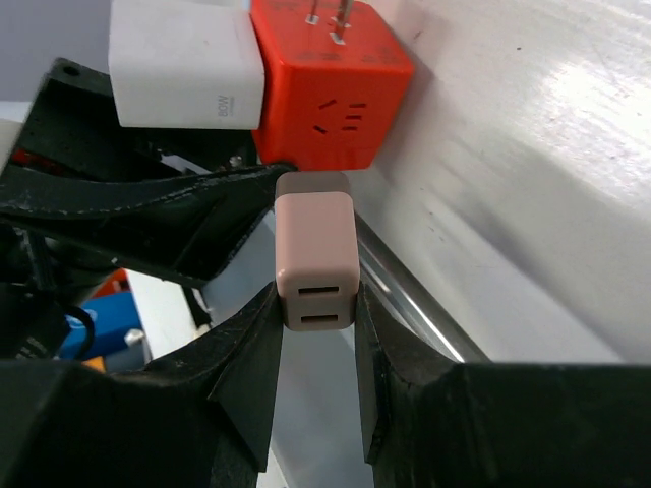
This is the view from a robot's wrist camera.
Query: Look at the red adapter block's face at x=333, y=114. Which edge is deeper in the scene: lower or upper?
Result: lower
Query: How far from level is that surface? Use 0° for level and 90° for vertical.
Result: 82 deg
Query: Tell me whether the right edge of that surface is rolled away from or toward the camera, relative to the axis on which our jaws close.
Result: away
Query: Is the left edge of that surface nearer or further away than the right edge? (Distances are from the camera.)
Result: nearer
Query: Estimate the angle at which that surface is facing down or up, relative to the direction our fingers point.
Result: 9 deg down
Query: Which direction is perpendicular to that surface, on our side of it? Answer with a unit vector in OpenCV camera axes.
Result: [0.33, 0.81, -0.48]
